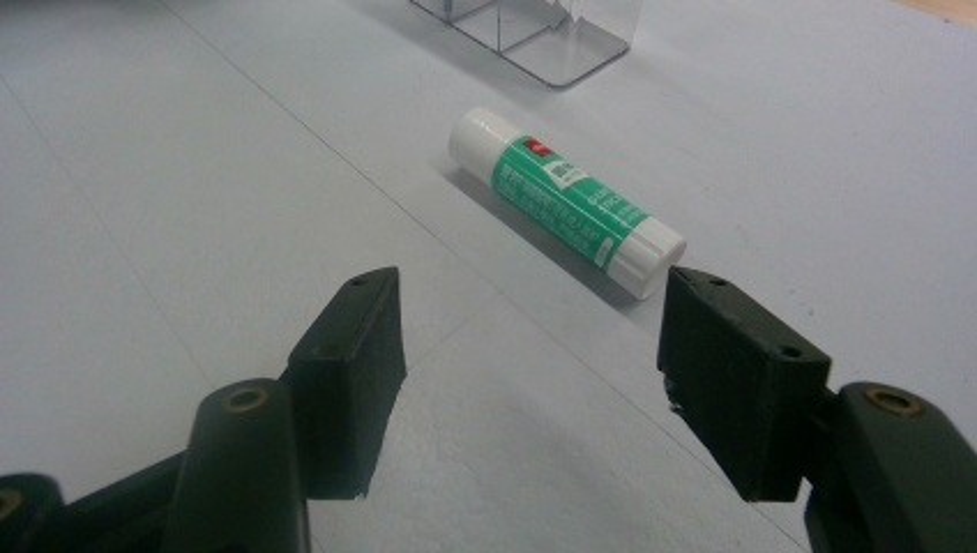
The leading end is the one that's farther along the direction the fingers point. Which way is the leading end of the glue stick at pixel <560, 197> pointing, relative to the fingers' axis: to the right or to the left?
to the left
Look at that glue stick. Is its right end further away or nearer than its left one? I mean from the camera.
nearer
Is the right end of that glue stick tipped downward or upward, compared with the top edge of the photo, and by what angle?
35° downward
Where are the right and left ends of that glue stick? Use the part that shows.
<666, 273> and <456, 123>
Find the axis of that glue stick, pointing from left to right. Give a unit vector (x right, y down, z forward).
(0.69, 0.60, -0.40)
